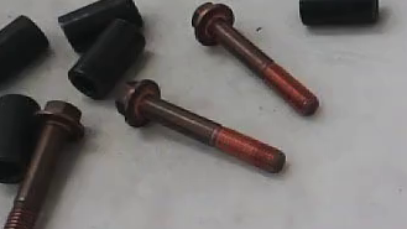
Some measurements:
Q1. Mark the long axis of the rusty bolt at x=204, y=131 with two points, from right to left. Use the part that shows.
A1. x=284, y=164 and x=120, y=95

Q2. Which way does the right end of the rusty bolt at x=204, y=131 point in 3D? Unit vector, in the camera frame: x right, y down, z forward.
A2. [0.80, 0.33, -0.50]

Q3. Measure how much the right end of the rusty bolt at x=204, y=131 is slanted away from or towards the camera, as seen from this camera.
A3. 30° towards the camera

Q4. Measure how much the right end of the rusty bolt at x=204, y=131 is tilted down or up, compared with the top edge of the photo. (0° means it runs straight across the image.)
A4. 23° down

